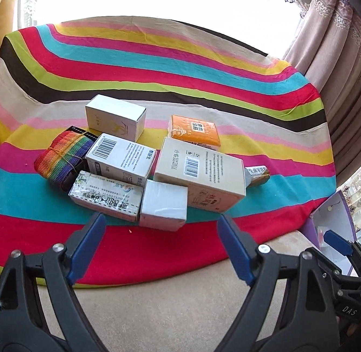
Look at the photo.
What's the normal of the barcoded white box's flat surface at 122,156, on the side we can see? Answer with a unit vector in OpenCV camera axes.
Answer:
x=0.27, y=-0.53, z=-0.80
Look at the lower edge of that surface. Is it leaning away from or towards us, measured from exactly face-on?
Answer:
towards
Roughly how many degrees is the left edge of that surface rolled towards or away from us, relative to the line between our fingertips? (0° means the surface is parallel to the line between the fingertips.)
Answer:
9° towards
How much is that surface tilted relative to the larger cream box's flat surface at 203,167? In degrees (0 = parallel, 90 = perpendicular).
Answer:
1°
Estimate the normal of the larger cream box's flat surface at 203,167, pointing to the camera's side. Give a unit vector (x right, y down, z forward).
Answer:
x=0.26, y=-0.54, z=-0.80
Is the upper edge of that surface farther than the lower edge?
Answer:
yep
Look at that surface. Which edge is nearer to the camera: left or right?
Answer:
left
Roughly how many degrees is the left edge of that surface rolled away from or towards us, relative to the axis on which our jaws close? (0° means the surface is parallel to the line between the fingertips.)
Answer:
9° towards
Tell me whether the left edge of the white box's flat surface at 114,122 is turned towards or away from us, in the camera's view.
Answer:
away
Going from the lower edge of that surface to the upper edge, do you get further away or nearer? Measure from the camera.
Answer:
nearer
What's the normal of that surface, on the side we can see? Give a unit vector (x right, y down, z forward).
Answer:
x=-0.23, y=0.76, z=-0.60
